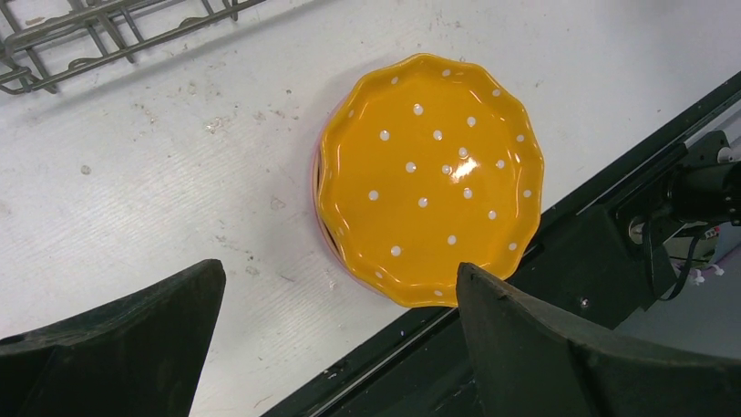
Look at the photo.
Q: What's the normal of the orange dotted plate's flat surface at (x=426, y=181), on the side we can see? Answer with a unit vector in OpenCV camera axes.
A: x=0.34, y=0.01, z=-0.94
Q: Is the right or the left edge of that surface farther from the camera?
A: right
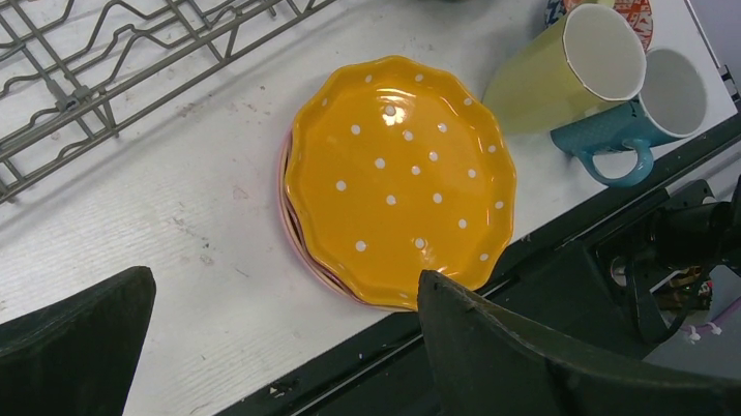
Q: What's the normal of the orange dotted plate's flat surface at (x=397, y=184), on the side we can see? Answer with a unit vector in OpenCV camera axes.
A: x=0.43, y=-0.16, z=-0.89
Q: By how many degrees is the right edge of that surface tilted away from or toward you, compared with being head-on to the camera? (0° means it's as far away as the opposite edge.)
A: away by 29 degrees
